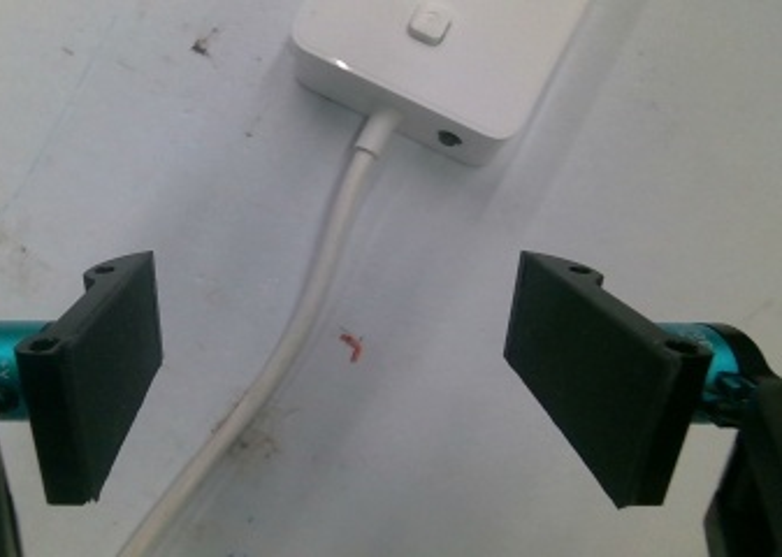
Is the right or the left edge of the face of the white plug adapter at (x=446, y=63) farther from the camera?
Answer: Right
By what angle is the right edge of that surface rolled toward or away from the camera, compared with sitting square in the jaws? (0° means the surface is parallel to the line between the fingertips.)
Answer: 5 degrees toward
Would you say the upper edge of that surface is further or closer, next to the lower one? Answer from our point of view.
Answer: Further
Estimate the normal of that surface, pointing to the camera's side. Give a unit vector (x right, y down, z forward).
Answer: (0.11, -0.08, -0.99)
